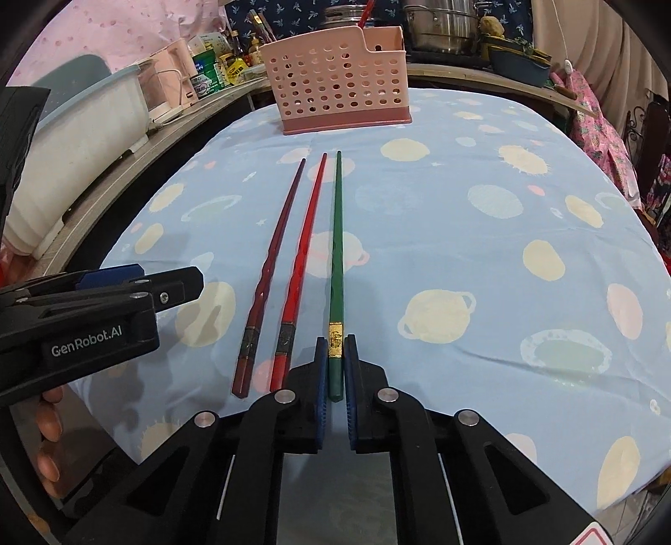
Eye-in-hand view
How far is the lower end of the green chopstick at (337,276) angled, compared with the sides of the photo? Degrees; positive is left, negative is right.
1
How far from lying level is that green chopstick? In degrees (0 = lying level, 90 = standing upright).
1 degree
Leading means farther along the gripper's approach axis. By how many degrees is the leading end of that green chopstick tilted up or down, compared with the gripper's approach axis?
37 degrees up
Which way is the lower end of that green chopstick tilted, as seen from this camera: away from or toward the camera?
Toward
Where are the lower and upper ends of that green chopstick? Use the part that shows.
(335,402) and (338,151)
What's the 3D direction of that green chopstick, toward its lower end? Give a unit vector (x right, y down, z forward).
[-0.01, 0.76, -0.65]
